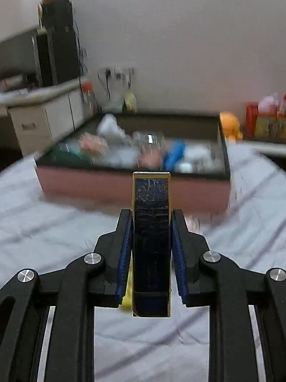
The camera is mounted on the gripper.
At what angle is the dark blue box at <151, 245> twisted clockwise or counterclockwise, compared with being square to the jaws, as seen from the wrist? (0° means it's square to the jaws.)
0 degrees
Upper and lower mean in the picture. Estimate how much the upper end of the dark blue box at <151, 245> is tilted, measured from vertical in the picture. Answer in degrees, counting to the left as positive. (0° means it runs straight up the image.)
0
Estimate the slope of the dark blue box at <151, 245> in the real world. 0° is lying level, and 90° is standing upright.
39 degrees
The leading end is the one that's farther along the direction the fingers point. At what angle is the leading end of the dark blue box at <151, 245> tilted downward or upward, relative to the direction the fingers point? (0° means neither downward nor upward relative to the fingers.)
53 degrees upward
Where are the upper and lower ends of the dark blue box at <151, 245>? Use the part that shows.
<152, 172> and <151, 317>
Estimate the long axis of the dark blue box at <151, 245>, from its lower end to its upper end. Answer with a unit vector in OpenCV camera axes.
[0.01, -0.97, 0.24]
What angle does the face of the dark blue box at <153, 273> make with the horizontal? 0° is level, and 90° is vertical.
41 degrees
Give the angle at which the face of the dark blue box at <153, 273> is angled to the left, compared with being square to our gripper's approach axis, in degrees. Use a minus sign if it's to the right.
3
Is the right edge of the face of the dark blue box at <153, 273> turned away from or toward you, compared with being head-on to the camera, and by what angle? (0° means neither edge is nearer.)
1 degree toward me
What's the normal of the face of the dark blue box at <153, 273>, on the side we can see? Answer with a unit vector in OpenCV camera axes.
[-0.06, -0.21, -0.98]
